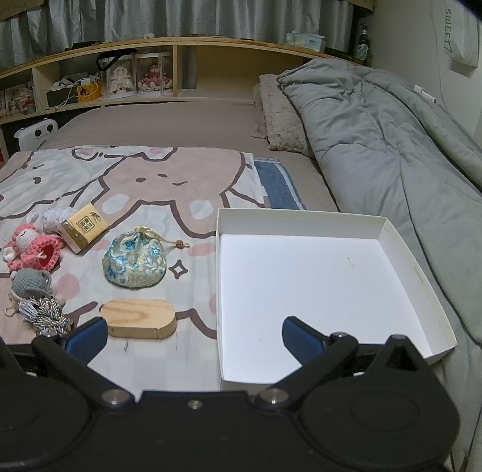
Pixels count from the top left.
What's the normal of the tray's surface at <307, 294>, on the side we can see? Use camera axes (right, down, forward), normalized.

[0.10, -0.76, -0.64]

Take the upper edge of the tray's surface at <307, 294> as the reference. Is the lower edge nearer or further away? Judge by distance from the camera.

nearer

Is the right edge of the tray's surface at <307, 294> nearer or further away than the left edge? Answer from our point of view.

further away

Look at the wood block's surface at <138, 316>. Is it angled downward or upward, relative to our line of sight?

up

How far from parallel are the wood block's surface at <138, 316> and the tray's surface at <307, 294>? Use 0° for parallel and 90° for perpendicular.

2°

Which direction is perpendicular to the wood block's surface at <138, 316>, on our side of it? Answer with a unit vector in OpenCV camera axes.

[0.10, -0.79, -0.61]

